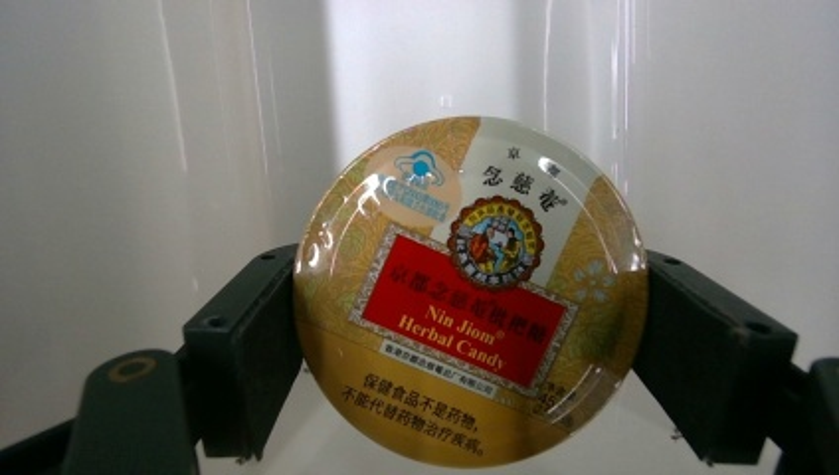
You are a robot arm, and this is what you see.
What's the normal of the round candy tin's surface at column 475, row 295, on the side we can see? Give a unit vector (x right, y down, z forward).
x=-0.04, y=0.12, z=-0.99

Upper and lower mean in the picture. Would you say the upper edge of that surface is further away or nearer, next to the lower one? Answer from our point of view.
Nearer.

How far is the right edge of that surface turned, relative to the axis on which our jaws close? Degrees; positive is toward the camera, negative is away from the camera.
3

